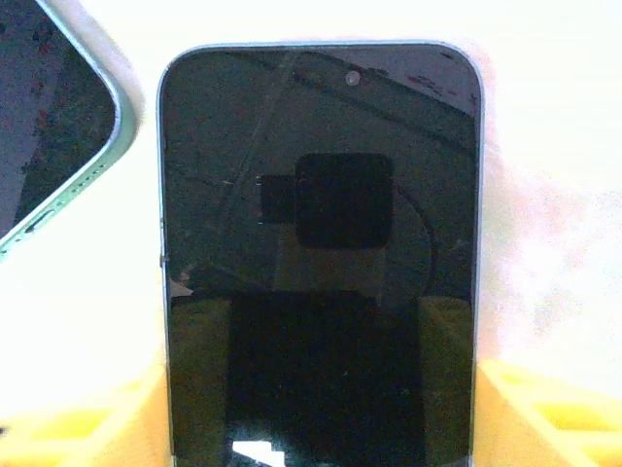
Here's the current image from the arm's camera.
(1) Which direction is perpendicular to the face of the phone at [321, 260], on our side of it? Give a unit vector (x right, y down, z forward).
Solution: (-0.01, 0.05, -1.00)
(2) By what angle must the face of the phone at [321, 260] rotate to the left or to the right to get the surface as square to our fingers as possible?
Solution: 0°
